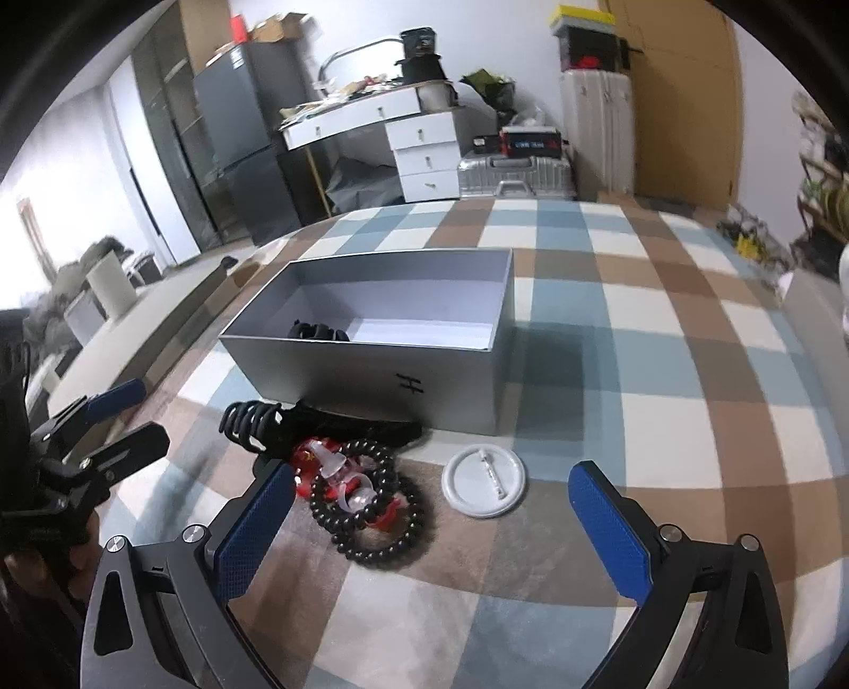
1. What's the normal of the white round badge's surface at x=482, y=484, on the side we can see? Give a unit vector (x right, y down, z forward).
[-0.23, -0.76, -0.61]
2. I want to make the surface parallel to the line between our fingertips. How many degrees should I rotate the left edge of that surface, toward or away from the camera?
Turn it toward the camera by 12 degrees
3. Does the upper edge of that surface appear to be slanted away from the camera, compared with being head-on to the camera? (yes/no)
Yes
